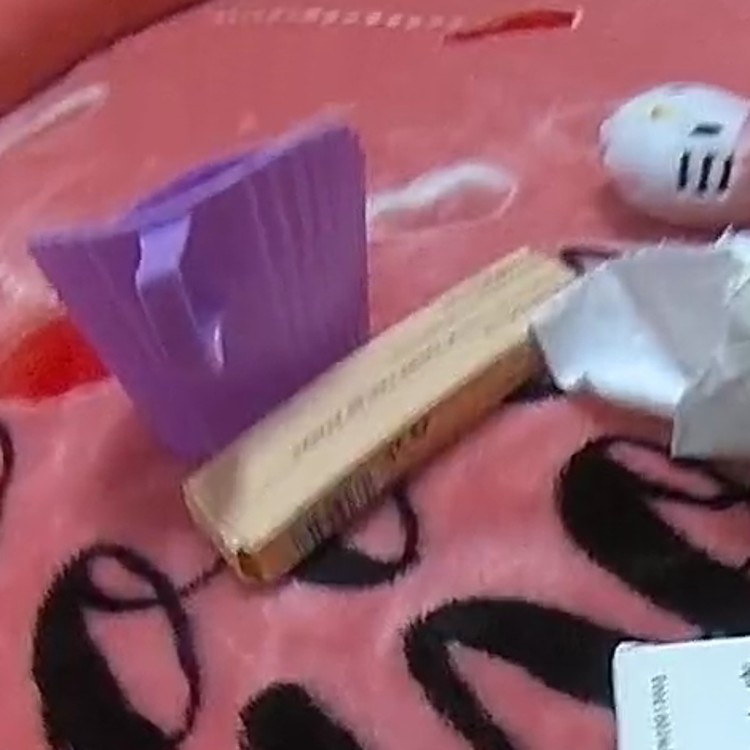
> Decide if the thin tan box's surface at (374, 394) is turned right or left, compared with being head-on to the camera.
left
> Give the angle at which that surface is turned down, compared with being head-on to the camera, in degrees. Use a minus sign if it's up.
-48
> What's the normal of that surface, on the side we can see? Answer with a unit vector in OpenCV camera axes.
x=-0.25, y=-0.74, z=-0.63
